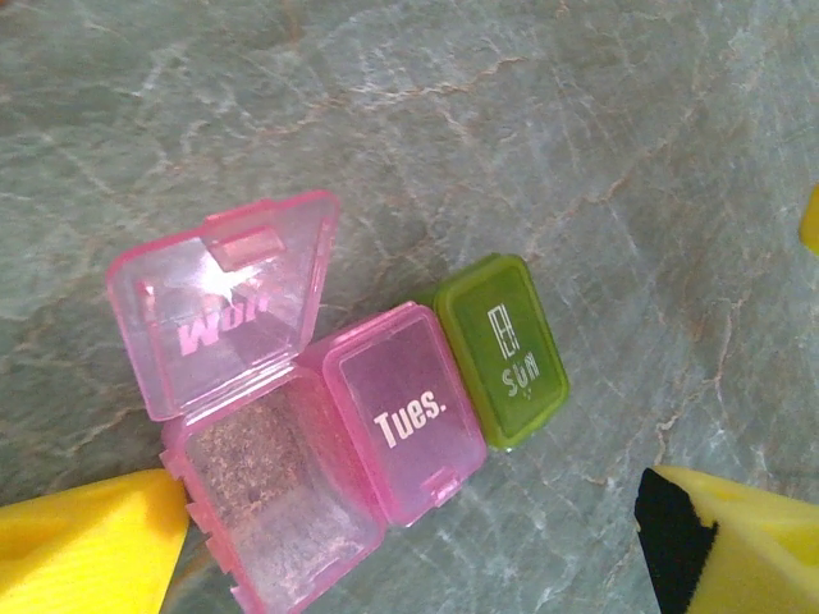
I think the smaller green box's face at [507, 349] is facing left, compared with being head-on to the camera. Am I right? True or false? false
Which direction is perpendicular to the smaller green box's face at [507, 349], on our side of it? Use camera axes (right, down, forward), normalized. [0.57, -0.07, -0.82]
